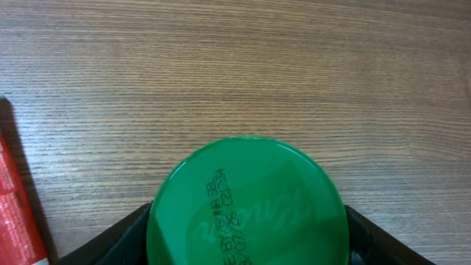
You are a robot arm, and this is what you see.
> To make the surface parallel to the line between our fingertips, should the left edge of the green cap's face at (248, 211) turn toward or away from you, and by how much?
Turn it 4 deg away from me.
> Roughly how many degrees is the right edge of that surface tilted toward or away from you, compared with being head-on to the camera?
5 deg away from me.
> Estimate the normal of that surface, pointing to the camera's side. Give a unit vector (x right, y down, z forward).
[0.03, -0.23, -0.97]
